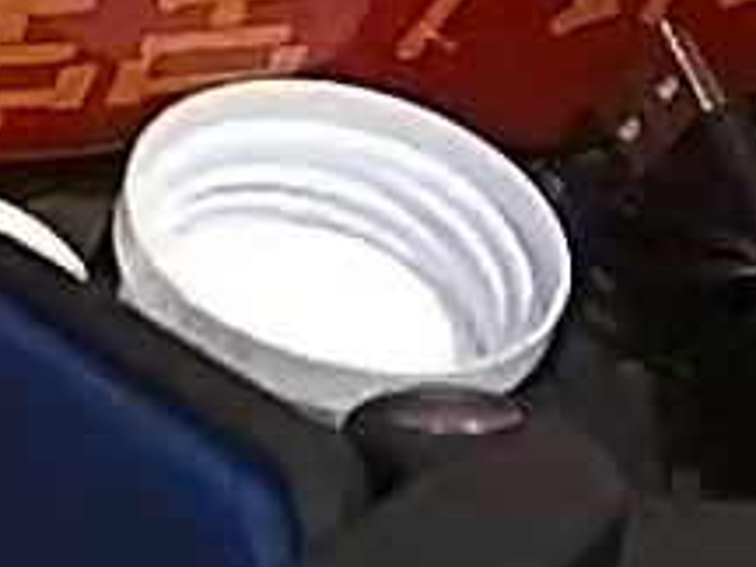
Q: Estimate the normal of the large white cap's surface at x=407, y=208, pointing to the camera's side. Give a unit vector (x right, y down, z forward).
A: [0.32, -0.70, -0.64]
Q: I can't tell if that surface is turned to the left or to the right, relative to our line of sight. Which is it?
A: right
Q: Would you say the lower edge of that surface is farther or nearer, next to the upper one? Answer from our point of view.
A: nearer
